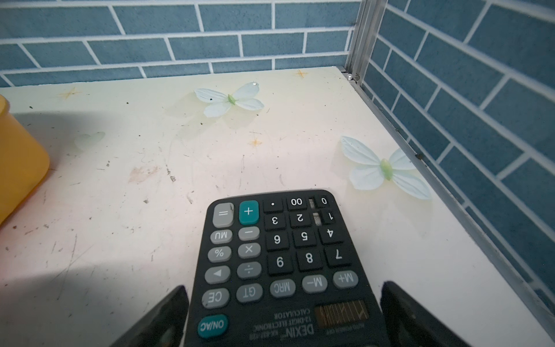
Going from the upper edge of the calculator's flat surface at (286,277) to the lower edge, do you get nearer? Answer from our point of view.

Yes.

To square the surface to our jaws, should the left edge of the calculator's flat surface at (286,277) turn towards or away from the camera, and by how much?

Turn it towards the camera by 1 degree.

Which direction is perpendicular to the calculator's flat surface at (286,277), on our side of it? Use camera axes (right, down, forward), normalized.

(-0.02, -0.75, -0.66)

